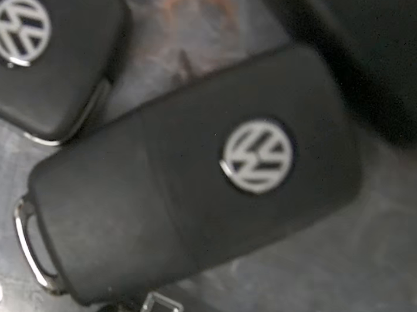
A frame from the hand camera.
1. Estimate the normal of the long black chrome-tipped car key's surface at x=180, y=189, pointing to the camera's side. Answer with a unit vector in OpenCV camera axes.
x=0.13, y=-0.06, z=-0.99
